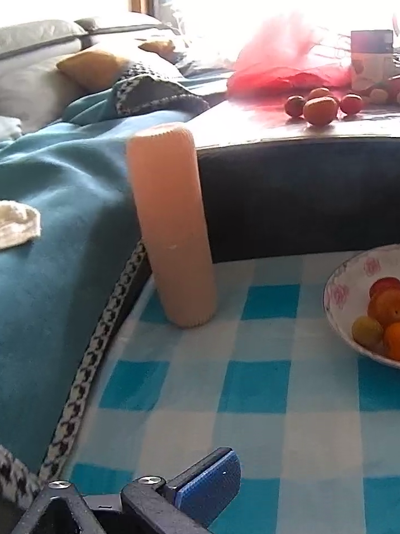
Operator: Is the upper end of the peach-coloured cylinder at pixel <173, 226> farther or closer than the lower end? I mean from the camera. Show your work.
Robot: Ends: upper <158, 125>; lower <196, 327>
Axis, lower to upper (right, down, forward): x=-0.19, y=-0.86, z=-0.48
Result: closer
